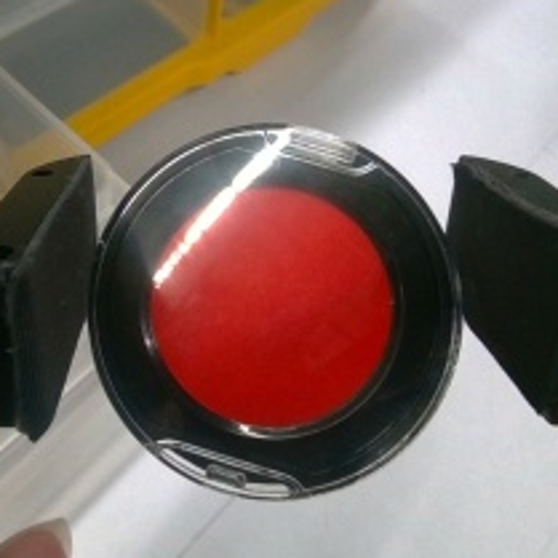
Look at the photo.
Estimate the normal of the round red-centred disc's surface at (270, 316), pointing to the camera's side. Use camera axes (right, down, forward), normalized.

(0.09, -0.14, -0.99)

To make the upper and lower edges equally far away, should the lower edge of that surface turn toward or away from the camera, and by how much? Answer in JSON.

{"turn": "away", "degrees": 4}

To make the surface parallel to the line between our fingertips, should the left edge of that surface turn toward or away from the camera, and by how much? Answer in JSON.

{"turn": "away", "degrees": 1}

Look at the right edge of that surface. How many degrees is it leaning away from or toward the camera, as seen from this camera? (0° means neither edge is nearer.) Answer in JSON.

{"direction": "away", "degrees": 4}

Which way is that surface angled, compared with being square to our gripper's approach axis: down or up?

Up.

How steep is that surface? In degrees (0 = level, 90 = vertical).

19°.

